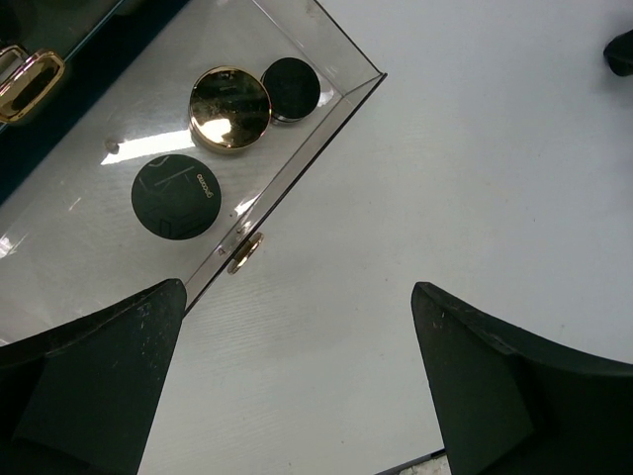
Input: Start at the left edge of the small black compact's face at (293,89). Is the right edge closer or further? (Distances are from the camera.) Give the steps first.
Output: Normal (right, down, forward): (0.33, 0.09, -0.94)
Result: further
